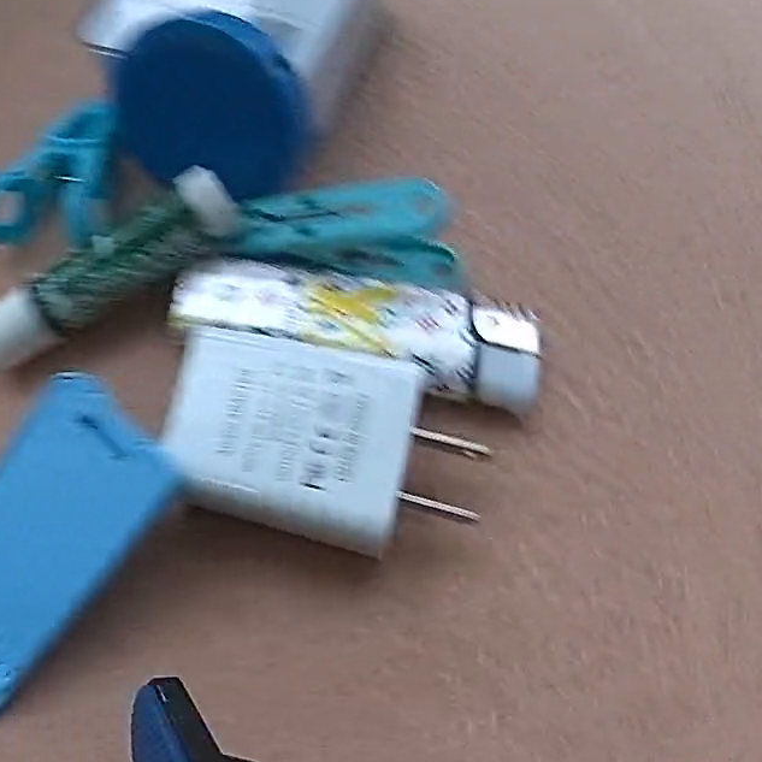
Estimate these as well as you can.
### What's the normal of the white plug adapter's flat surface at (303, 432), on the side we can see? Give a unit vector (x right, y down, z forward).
(0.00, -0.35, -0.94)

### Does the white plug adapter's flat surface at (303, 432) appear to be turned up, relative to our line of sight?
Yes

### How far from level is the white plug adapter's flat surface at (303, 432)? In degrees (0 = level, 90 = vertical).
2 degrees

